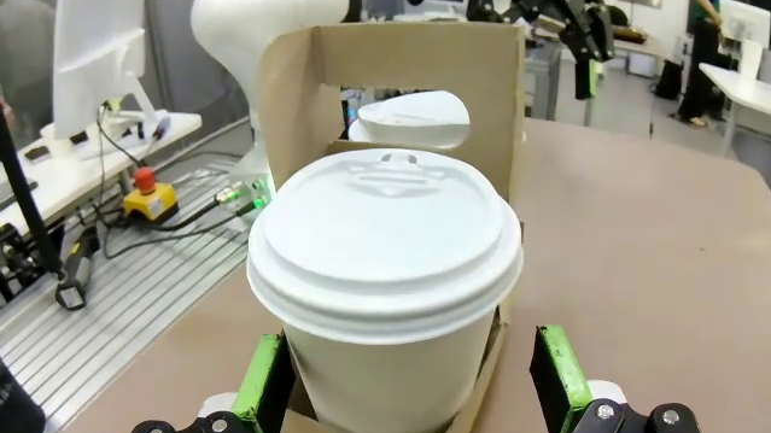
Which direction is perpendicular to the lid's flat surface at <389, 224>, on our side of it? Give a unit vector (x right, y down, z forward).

(-0.06, -0.79, -0.61)

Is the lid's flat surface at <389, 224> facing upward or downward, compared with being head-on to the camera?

Up.

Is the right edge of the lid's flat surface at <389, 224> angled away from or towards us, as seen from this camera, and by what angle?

Towards by 5 degrees.

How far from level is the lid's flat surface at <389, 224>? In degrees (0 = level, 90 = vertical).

7 degrees.

